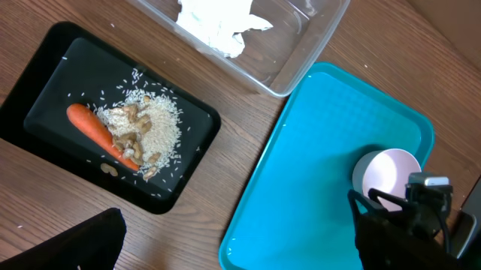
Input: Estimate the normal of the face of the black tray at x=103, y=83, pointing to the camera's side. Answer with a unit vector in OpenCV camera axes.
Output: x=0.15, y=0.09, z=-0.99
